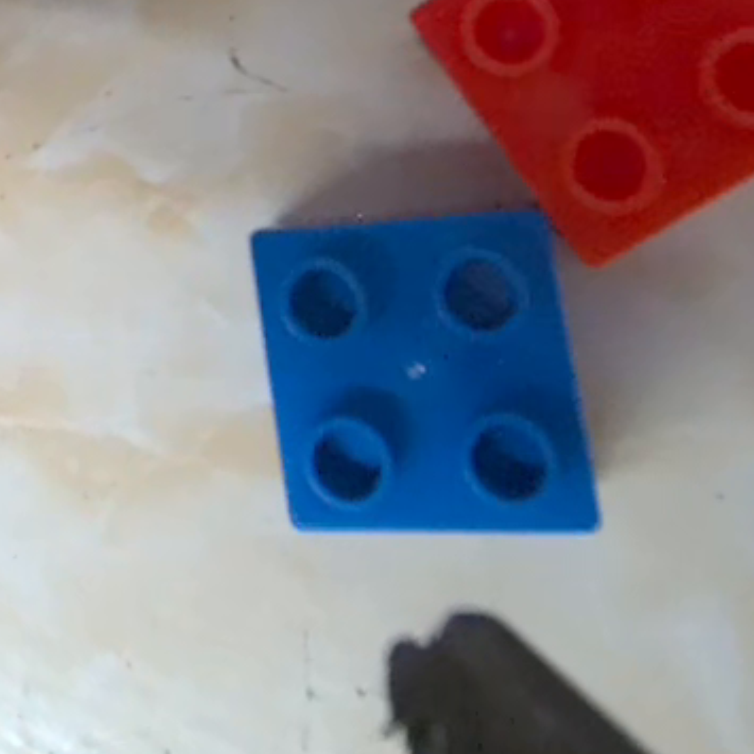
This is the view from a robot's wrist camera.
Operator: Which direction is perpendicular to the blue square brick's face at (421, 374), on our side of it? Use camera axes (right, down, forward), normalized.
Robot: x=-0.06, y=0.07, z=-1.00
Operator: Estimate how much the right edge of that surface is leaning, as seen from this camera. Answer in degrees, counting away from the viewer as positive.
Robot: -2
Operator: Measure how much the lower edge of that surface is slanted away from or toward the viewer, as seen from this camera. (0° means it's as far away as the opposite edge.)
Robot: away from the viewer by 4 degrees
